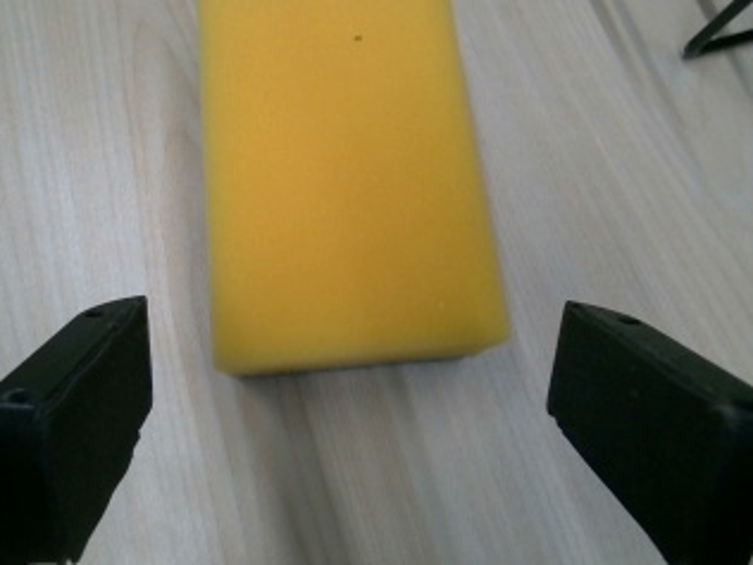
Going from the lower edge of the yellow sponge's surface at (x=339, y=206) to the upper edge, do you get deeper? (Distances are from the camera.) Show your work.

Normal (right, down, forward): [0.13, -0.22, -0.97]
Result: yes

